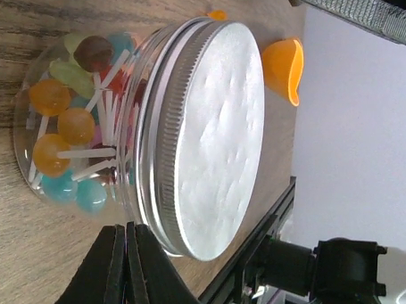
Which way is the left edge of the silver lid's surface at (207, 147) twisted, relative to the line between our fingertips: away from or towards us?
towards
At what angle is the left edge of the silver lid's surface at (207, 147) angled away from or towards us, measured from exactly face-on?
65° towards
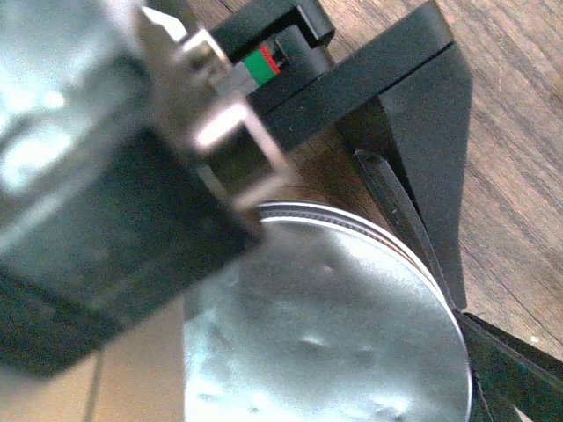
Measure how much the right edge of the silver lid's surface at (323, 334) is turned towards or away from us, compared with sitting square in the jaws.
2° away
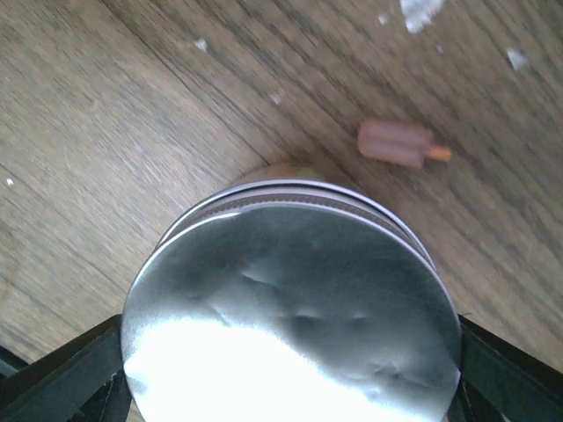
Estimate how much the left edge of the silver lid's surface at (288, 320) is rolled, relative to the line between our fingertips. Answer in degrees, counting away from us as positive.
3
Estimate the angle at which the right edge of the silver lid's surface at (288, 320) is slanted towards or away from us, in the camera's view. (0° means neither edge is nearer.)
3° towards
